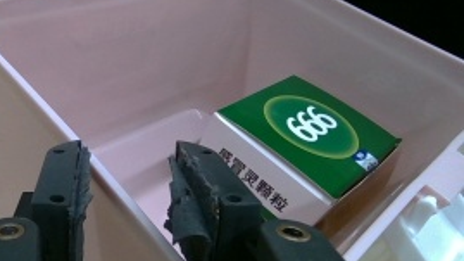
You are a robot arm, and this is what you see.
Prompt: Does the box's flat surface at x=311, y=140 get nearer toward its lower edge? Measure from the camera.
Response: yes

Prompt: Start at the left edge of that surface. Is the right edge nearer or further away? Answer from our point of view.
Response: further away

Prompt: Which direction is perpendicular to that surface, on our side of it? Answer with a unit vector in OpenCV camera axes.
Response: [0.34, -0.73, -0.59]

